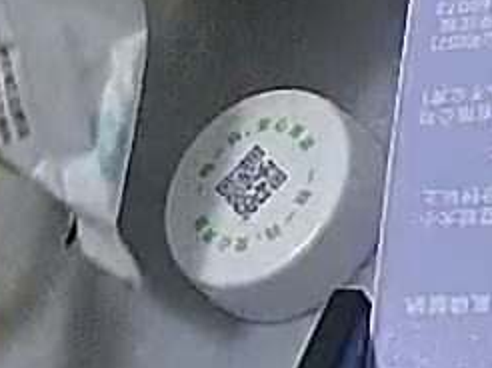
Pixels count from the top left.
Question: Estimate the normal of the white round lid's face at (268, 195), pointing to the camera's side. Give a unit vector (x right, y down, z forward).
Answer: (-0.56, -0.43, -0.71)

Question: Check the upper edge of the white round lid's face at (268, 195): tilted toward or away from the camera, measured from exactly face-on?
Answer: away

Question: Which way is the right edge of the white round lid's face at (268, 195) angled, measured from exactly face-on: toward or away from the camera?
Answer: toward

